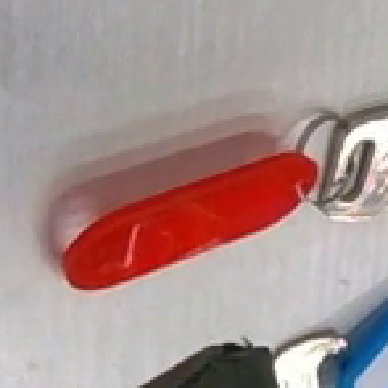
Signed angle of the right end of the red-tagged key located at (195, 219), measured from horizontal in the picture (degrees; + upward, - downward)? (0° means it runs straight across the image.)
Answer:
20
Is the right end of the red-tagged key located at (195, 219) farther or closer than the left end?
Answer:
farther
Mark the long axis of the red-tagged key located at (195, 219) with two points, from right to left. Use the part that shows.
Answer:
(320, 173) and (63, 269)
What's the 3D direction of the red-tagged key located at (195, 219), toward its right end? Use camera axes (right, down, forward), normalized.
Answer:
[0.88, -0.33, 0.35]
